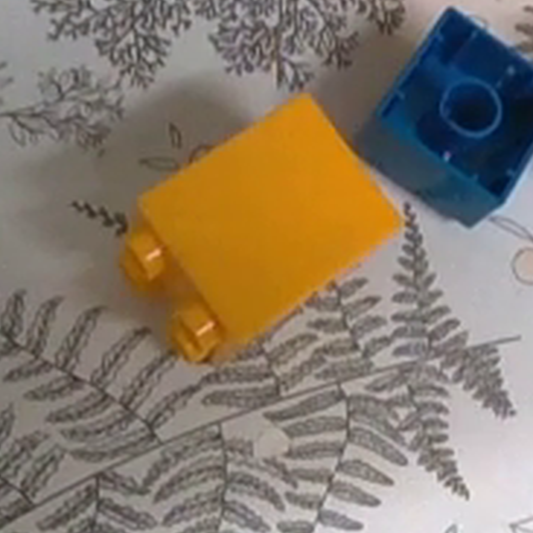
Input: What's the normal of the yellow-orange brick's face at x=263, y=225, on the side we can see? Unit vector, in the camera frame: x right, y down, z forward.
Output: x=0.16, y=-0.22, z=-0.96
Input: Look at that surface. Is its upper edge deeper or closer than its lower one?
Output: deeper
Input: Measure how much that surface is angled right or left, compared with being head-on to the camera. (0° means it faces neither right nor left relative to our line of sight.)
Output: right by 10°
